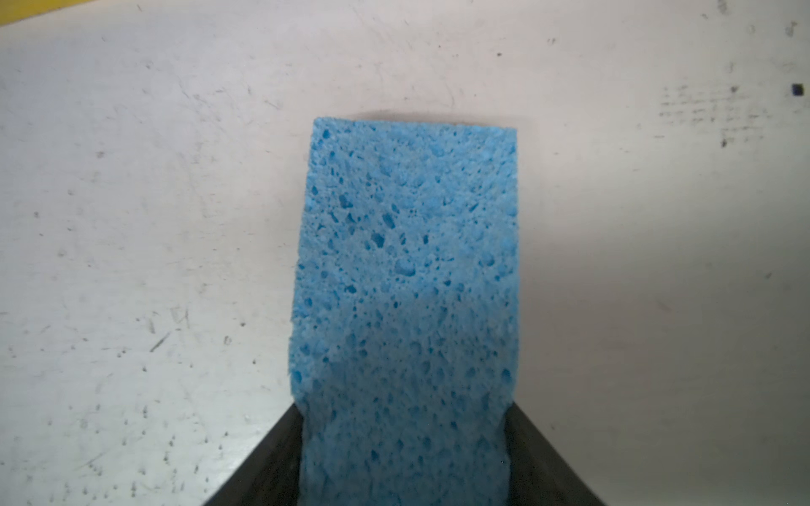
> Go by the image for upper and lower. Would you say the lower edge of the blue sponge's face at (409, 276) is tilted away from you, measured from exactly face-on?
No
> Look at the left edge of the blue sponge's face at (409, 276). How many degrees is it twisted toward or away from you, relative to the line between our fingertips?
Away by 1 deg
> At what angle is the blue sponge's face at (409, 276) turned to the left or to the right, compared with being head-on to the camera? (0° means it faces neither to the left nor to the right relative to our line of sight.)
Right by 1 deg
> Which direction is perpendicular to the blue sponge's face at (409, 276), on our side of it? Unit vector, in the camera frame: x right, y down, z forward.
x=0.00, y=-0.22, z=-0.98
